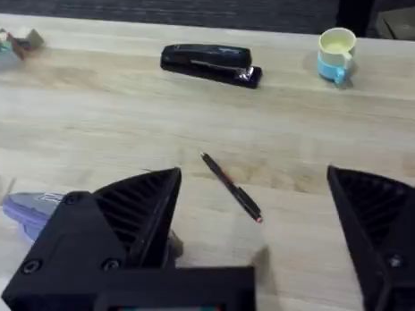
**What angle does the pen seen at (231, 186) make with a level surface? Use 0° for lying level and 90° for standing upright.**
0°.

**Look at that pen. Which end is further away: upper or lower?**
The upper end.

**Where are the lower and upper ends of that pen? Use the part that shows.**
(263, 220) and (200, 153)

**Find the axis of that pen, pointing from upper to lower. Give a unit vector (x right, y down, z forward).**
[0.60, 0.64, -0.48]

